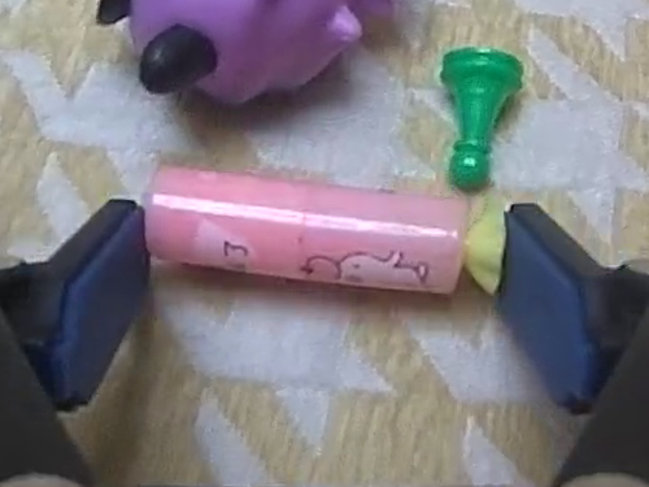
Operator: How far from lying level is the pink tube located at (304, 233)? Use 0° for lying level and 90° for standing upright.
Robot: 0 degrees.
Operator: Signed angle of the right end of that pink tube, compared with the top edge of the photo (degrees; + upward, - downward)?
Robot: -8
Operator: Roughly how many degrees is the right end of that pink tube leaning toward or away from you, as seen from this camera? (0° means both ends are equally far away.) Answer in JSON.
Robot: {"direction": "toward", "degrees": 7}
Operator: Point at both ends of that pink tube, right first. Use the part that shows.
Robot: (465, 253) and (145, 209)
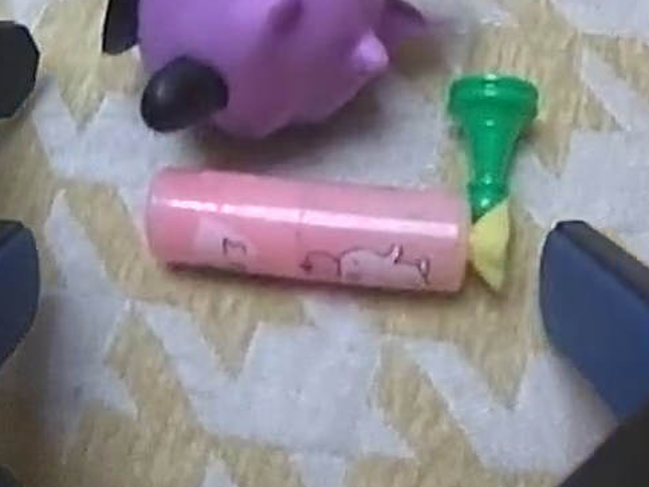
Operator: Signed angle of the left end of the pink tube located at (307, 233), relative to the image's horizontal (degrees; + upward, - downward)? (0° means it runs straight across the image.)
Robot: 4
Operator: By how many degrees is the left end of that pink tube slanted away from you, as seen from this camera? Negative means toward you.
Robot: 10
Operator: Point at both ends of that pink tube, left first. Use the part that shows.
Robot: (145, 219) and (469, 243)
